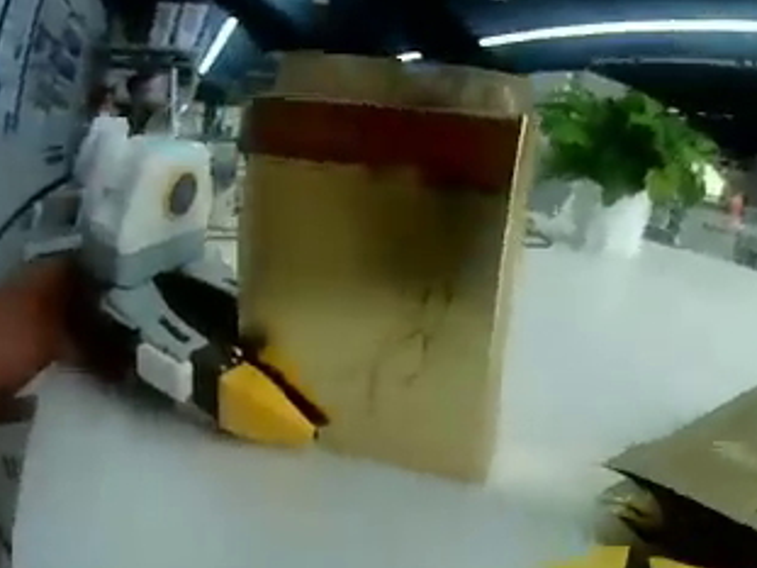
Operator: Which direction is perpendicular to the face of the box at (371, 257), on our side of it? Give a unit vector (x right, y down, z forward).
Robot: [-0.41, 0.24, -0.88]
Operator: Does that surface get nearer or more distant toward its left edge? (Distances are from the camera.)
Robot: More distant
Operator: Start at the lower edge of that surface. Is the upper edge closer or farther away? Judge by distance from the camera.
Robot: Closer
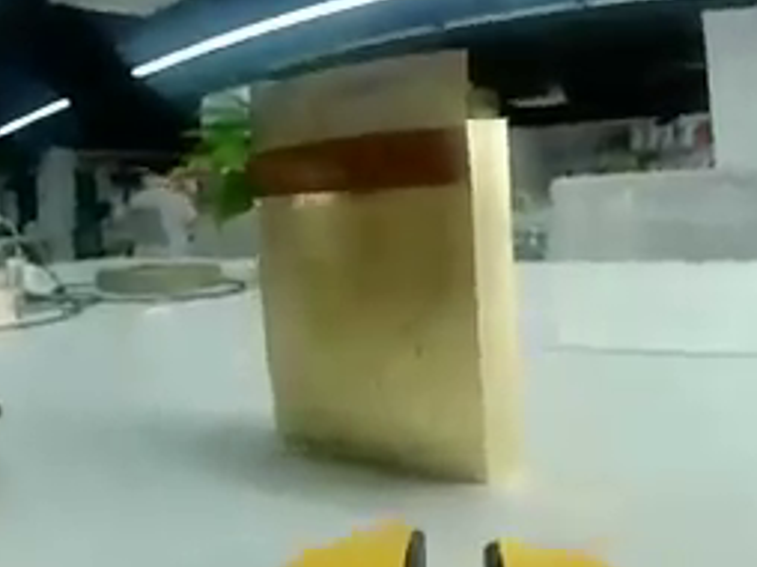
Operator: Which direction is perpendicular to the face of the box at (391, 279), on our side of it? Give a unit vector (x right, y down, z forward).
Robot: [-0.53, 0.22, -0.82]
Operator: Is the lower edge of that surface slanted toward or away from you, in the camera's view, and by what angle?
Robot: Away by 15 degrees
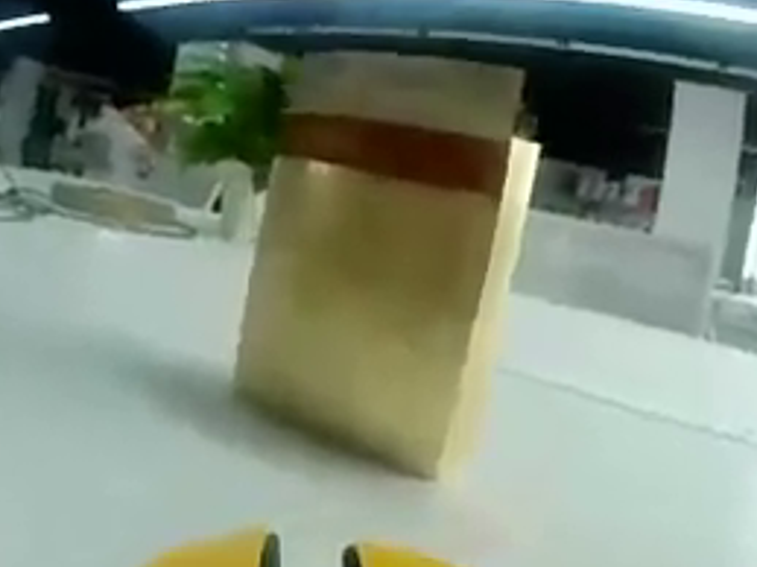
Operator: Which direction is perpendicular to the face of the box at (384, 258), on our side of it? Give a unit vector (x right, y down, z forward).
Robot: [-0.46, 0.11, -0.88]
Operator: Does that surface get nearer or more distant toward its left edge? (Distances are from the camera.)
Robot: More distant
